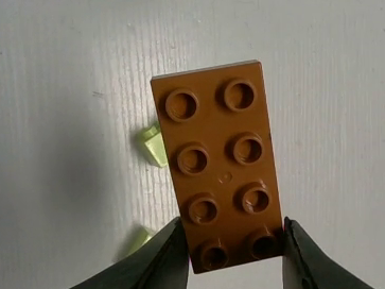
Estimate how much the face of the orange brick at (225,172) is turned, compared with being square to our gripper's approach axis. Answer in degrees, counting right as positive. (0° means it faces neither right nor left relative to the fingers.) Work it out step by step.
Normal (right, down, forward): (0.01, 0.19, -0.98)
Fingers: (0.10, -0.72, 0.69)
Result: 11
